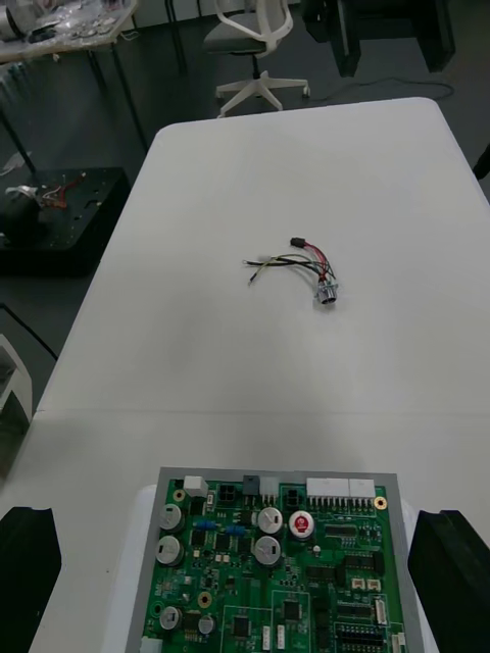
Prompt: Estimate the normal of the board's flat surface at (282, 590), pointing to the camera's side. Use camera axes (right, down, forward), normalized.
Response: x=-0.14, y=-0.60, z=-0.79

